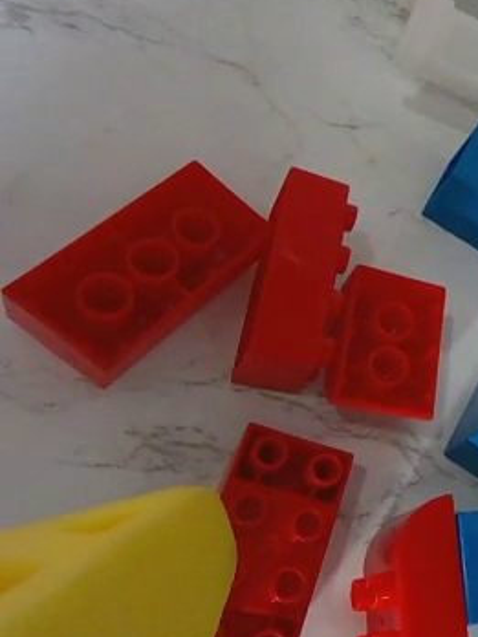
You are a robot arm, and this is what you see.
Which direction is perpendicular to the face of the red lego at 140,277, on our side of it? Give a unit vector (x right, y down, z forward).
[0.26, -0.25, -0.93]
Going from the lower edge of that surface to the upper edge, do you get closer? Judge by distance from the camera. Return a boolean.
False
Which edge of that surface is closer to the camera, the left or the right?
Left.
